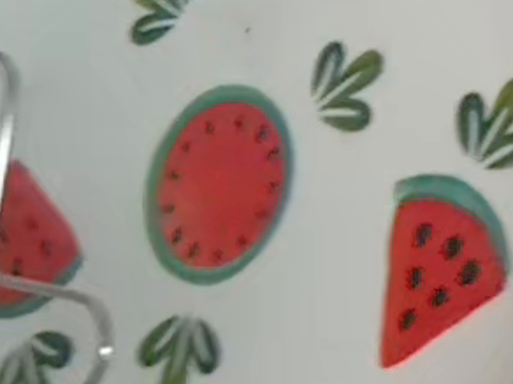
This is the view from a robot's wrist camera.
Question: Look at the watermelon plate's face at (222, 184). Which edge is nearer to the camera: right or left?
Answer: Right.

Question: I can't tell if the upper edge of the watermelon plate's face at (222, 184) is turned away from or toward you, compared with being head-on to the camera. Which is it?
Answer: Away.

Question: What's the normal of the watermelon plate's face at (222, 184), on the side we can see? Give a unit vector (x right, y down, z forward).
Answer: x=-0.71, y=-0.22, z=-0.67

